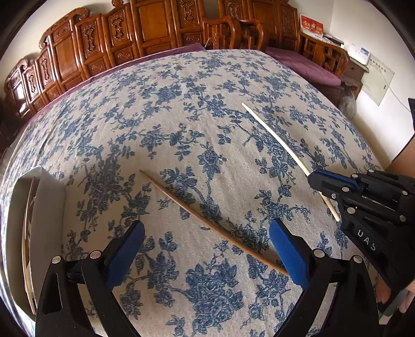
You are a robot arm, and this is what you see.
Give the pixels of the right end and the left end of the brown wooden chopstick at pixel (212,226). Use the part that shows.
(288,274) and (139,170)
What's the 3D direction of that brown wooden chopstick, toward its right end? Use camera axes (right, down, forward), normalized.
x=0.80, y=0.49, z=-0.34
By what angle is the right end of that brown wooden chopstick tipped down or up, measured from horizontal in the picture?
35° down
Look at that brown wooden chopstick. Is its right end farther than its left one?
No
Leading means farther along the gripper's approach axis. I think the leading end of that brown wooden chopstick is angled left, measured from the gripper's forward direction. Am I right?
Yes
